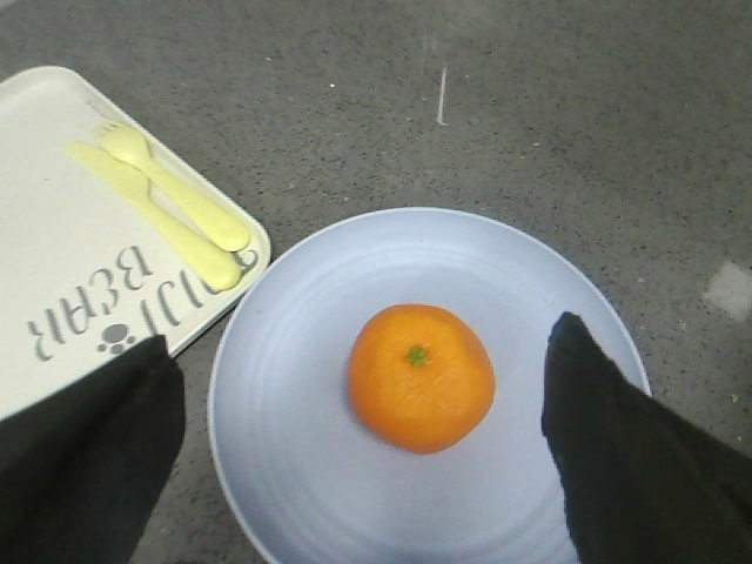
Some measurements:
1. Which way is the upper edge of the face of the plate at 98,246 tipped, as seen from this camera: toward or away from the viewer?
Away
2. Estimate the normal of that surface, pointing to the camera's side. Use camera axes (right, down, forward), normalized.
x=-0.04, y=-0.48, z=-0.88
